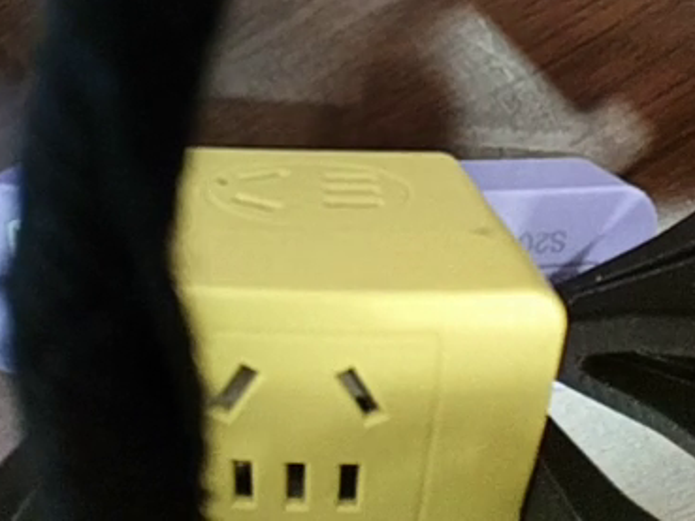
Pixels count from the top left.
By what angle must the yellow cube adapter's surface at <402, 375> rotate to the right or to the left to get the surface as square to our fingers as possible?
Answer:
Turn it right by 1 degree.
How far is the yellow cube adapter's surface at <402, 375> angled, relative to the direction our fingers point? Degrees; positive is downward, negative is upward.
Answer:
-20
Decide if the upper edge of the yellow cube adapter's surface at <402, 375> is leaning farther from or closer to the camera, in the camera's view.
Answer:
Closer.
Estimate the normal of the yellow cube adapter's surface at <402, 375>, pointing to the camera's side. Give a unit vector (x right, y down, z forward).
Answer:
[0.06, 0.34, -0.94]
